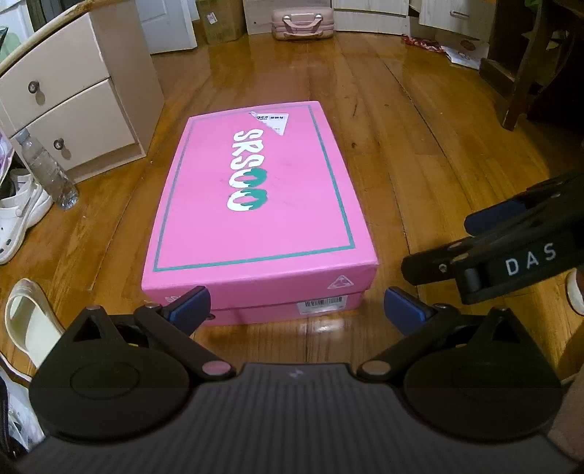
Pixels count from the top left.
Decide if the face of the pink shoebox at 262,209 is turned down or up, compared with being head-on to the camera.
up
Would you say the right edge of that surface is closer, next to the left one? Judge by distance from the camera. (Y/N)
Y
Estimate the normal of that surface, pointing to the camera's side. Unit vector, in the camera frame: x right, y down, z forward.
[-0.07, -0.58, -0.81]
